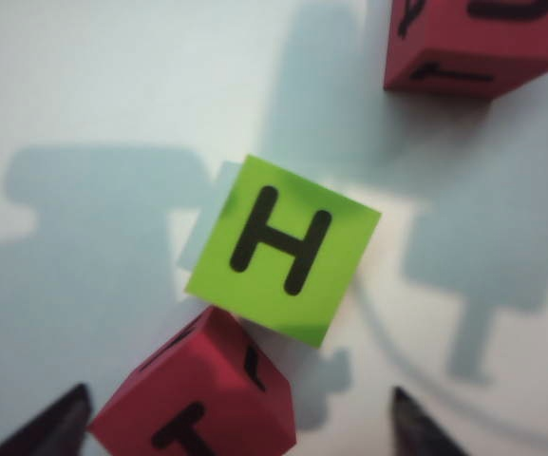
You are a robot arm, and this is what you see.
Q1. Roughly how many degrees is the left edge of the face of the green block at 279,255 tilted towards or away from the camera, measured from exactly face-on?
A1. towards by 2°

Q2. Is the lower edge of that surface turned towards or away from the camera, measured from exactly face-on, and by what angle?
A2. away by 6°

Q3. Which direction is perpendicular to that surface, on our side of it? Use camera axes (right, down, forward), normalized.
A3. (0.02, 0.04, -1.00)

